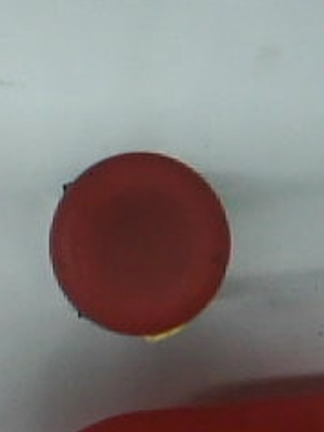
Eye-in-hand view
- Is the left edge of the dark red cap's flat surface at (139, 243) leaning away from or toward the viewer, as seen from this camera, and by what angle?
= Toward the viewer by 6 degrees
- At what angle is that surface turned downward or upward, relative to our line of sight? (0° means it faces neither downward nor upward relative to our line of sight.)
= Upward by 2 degrees
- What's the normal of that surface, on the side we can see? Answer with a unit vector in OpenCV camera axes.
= (0.13, -0.07, -0.99)
